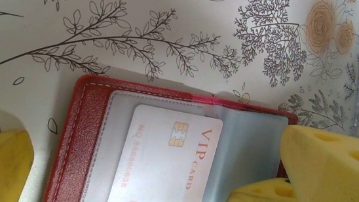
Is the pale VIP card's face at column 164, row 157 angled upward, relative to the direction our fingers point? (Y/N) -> Y
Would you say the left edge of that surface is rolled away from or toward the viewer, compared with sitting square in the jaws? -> toward the viewer
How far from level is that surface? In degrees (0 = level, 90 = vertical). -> 3 degrees
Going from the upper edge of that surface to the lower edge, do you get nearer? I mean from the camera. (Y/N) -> N
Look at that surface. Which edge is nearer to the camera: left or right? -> the left edge
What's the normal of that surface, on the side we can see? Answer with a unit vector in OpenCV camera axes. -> x=0.57, y=0.23, z=-0.78
